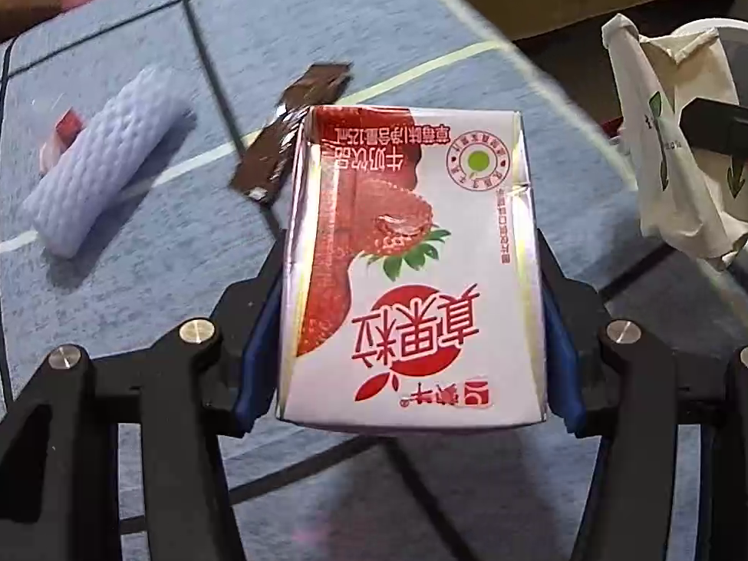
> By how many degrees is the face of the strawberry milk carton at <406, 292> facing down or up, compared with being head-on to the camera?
16 deg up
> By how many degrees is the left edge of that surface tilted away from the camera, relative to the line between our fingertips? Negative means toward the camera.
-1
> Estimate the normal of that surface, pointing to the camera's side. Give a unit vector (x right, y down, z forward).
[-0.03, -0.29, -0.96]
